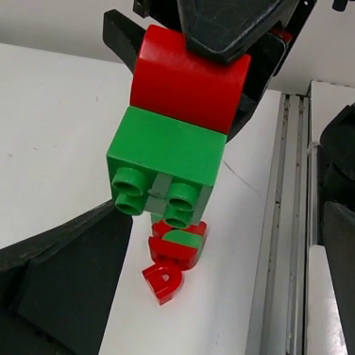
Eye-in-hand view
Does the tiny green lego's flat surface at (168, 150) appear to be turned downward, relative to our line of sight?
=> no
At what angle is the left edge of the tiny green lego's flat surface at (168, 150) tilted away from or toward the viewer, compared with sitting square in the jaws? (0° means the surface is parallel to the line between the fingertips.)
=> toward by 17°
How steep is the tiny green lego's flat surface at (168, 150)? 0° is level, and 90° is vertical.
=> 15°
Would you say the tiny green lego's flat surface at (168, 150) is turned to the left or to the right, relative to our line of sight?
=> right
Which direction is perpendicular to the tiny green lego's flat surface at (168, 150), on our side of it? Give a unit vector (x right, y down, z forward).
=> (0.15, -0.49, -0.86)
